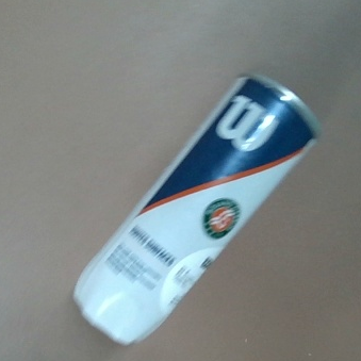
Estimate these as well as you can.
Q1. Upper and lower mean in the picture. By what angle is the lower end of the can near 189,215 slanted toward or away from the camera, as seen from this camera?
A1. 1 degree toward

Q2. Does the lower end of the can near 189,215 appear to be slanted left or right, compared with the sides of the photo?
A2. left

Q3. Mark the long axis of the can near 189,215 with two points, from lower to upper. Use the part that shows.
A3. 98,329 and 289,90

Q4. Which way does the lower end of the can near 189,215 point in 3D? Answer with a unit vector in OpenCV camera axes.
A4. (-0.62, 0.78, -0.06)

